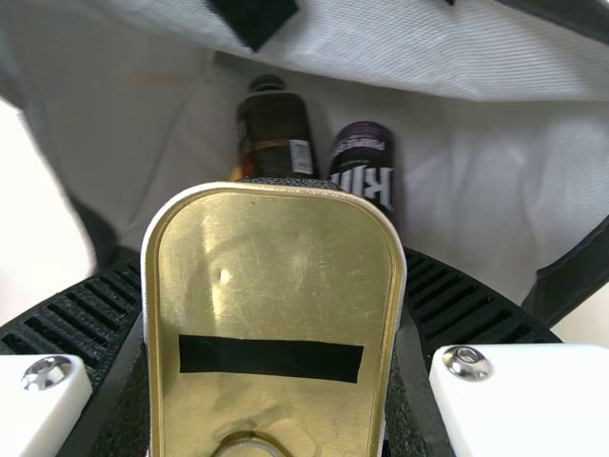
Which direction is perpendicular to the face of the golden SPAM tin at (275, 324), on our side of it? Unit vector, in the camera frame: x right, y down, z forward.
(0.03, 0.17, -0.99)
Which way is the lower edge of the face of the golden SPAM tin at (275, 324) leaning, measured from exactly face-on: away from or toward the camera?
Away
